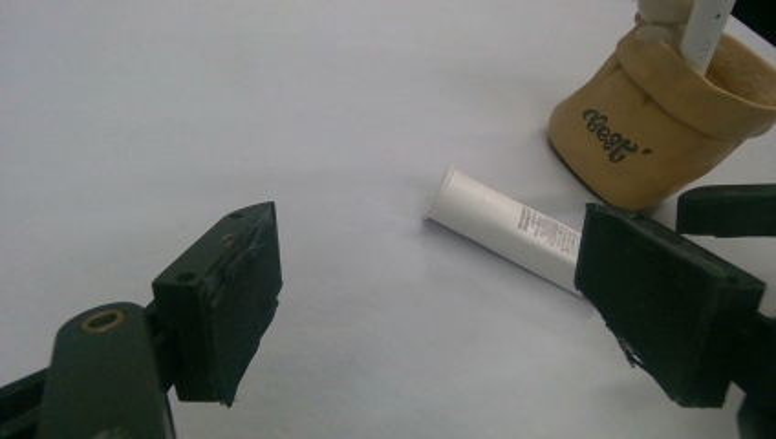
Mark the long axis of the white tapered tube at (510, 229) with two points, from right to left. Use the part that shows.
(592, 273) and (436, 191)

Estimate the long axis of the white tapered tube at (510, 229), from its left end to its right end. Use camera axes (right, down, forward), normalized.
[0.88, 0.47, -0.02]

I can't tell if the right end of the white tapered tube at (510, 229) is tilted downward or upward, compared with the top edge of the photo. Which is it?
down

